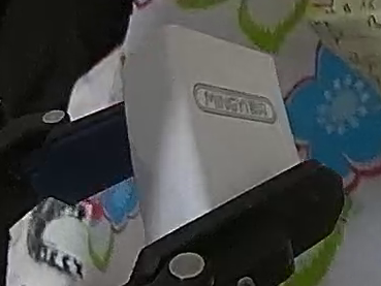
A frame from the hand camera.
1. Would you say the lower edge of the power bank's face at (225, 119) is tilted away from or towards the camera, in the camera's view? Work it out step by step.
Normal (right, down, forward): (0.52, -0.42, -0.74)
Result: towards the camera
